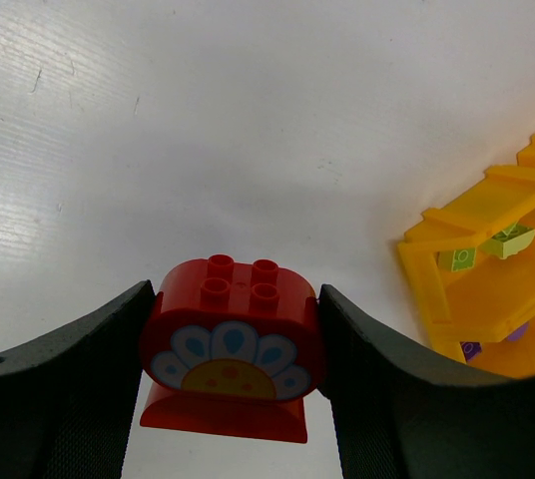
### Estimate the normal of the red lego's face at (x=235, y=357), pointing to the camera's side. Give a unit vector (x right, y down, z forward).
x=-0.01, y=0.49, z=-0.87

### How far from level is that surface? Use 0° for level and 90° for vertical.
25°.

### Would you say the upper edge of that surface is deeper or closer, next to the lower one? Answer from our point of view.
Closer.

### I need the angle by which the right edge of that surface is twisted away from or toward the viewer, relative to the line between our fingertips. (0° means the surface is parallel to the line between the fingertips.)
2° toward.

